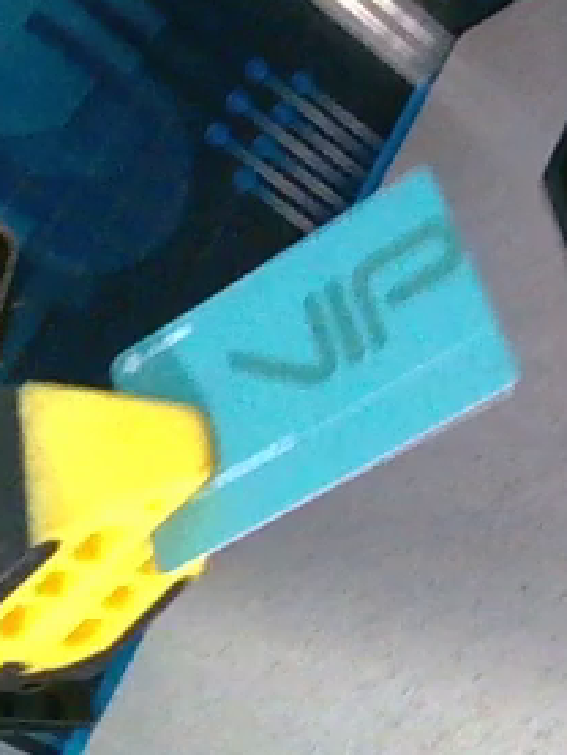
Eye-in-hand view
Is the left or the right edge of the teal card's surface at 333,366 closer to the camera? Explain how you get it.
Normal (right, down, forward): x=-0.53, y=-0.27, z=-0.80
Result: the right edge
